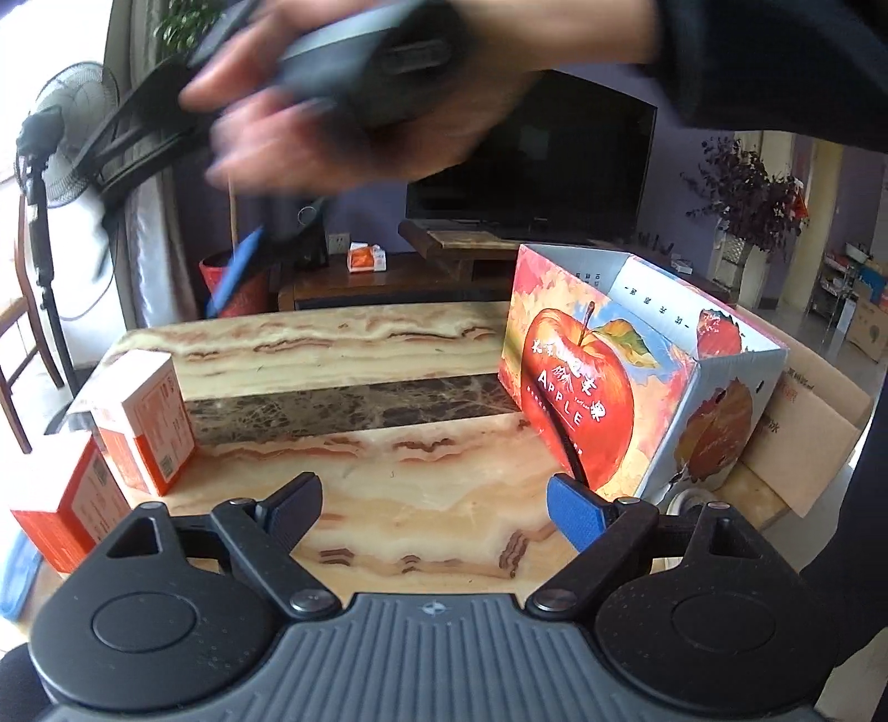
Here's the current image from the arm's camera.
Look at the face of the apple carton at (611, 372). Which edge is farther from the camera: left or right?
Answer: The left edge.
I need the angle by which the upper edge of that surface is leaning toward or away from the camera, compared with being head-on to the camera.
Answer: Toward the camera by 10°.
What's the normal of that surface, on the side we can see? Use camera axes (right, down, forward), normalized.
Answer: [-0.93, 0.12, -0.35]
